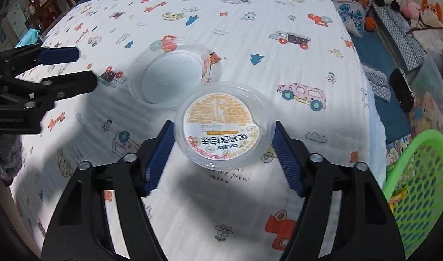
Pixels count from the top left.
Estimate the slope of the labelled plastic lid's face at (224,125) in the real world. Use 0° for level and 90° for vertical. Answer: 4 degrees.
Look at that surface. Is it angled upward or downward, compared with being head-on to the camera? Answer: Upward.
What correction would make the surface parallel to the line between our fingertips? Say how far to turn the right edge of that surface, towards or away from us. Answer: Turn it 3 degrees away from us.
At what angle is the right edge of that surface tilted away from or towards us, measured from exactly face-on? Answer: 3 degrees towards us.
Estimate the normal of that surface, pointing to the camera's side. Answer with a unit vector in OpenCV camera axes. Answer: [-0.06, -0.31, -0.95]
